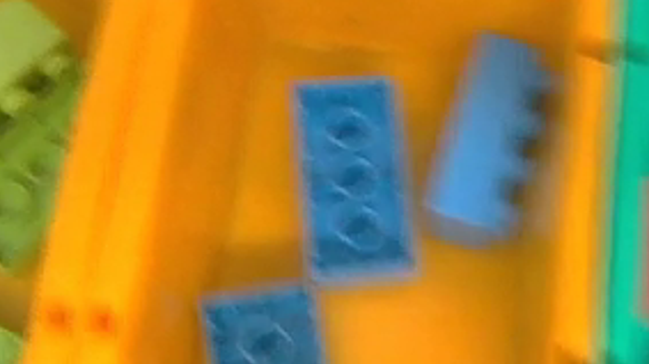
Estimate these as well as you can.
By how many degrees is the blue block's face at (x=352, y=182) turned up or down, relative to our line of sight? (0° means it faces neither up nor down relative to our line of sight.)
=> 17 deg up
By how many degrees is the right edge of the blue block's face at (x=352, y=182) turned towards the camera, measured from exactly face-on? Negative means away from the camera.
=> 4
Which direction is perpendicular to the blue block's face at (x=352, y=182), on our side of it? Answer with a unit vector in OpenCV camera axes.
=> (-0.10, -0.30, -0.95)
